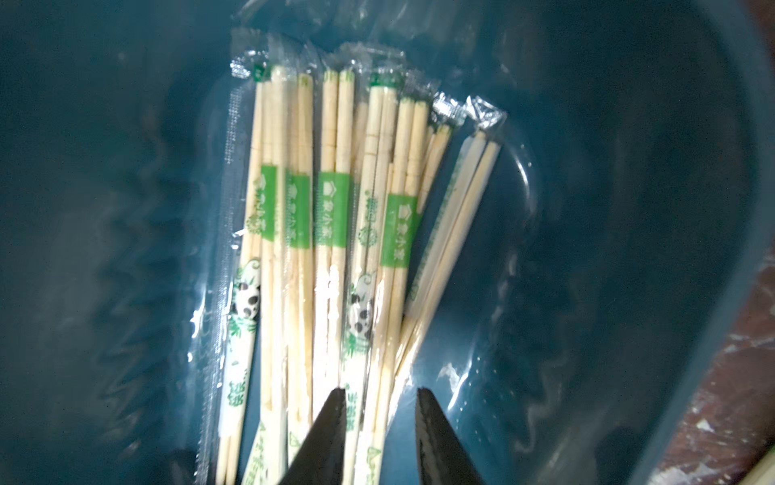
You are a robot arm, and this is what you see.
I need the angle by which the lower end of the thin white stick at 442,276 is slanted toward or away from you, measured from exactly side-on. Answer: Away from me by 9°.
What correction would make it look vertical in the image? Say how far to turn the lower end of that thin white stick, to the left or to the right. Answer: Turn it to the right by 22°.
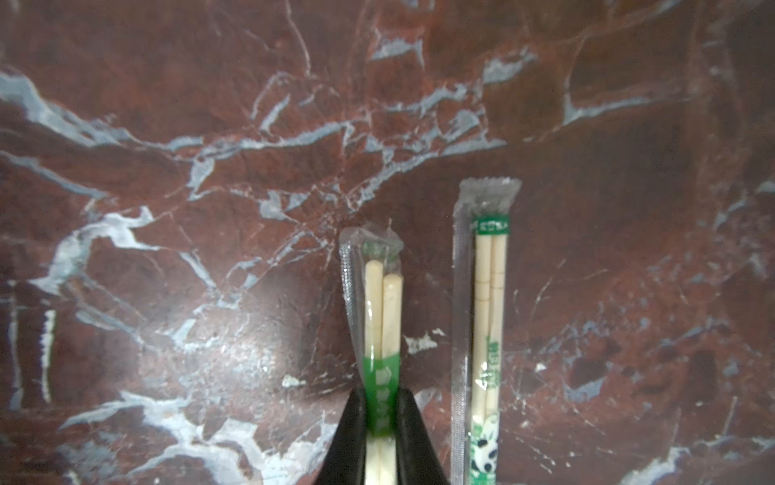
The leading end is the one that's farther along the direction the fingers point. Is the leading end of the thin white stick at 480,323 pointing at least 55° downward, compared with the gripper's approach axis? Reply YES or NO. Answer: NO
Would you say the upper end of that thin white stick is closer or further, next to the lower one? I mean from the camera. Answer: Closer.
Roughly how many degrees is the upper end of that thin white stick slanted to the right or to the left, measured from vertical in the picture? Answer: To the right by 2°.
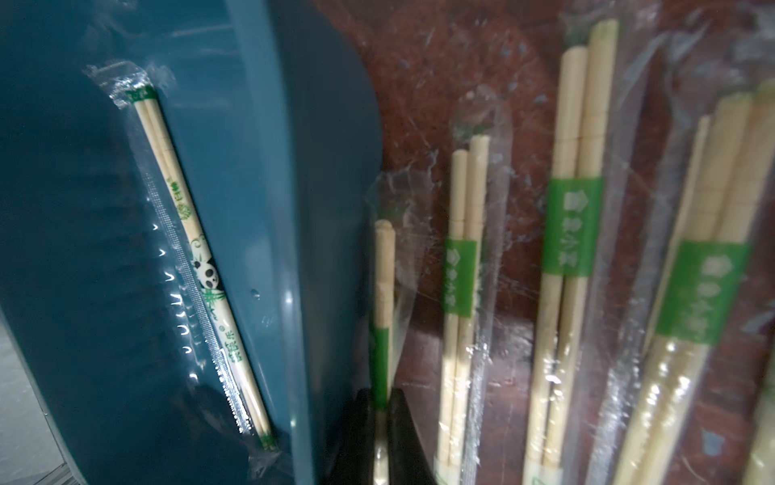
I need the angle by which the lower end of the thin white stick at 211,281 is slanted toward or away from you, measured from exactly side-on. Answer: Away from me by 16°.
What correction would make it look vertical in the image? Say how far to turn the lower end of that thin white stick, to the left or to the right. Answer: Turn it to the left by 19°.
